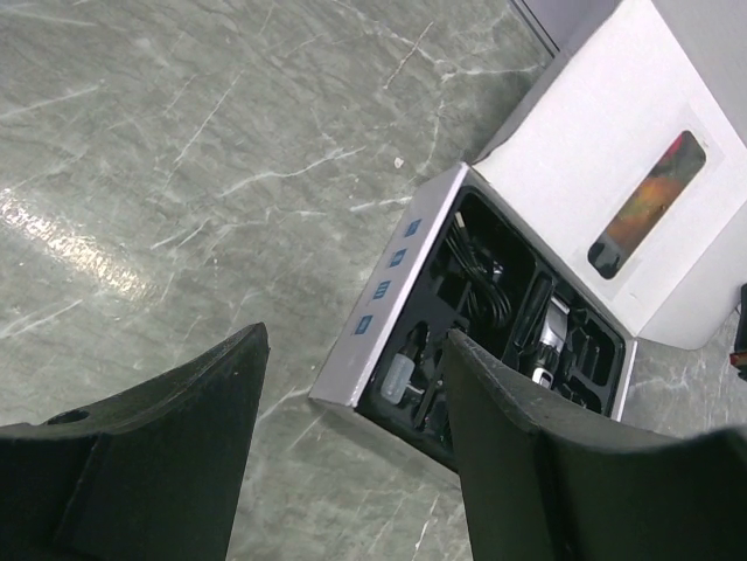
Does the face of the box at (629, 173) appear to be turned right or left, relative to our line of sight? Right.
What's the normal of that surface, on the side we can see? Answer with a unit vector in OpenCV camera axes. (0.33, 0.23, -0.92)
